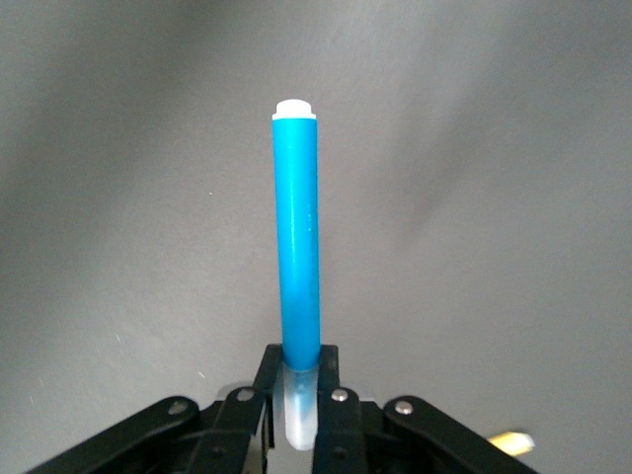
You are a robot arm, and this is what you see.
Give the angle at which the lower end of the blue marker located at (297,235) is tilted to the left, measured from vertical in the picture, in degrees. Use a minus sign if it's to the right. -2
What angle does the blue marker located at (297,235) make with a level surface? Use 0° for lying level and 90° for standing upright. 3 degrees
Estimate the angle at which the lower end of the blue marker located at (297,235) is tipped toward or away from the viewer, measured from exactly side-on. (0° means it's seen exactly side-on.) 14 degrees away
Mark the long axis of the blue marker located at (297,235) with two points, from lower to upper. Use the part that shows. (301,370) and (293,100)
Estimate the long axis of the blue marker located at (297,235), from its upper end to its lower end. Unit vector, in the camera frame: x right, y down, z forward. x=0.02, y=0.98, z=0.22
